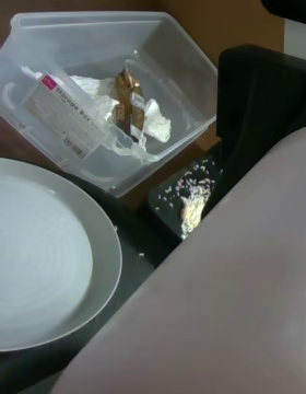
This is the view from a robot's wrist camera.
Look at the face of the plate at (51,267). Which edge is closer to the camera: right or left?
the left edge
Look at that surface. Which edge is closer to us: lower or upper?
the lower edge
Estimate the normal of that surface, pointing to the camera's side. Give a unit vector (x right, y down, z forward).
[0.56, -0.47, -0.68]
